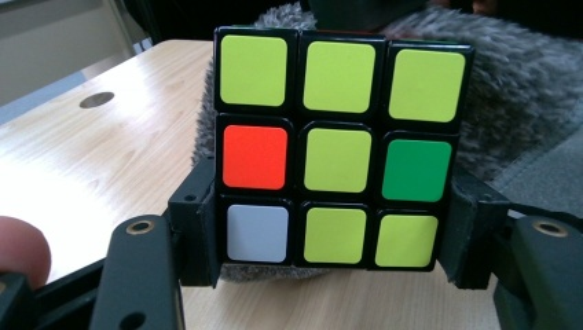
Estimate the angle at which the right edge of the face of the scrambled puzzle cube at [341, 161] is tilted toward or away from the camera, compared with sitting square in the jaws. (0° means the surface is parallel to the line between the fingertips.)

Toward by 1°.

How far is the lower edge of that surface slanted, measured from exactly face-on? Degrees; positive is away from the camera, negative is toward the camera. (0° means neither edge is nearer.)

14

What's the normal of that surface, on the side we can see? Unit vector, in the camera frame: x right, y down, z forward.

[-0.01, 0.24, -0.97]

